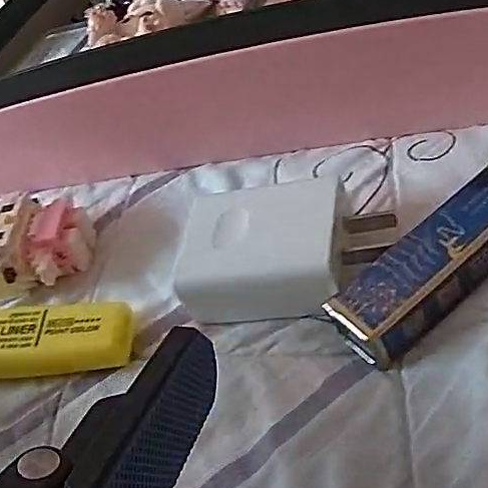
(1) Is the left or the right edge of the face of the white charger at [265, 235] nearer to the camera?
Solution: Right.
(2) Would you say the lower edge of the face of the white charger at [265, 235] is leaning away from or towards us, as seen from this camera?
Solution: Towards.
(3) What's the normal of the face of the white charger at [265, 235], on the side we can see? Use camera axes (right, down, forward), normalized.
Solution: [-0.37, -0.63, -0.68]
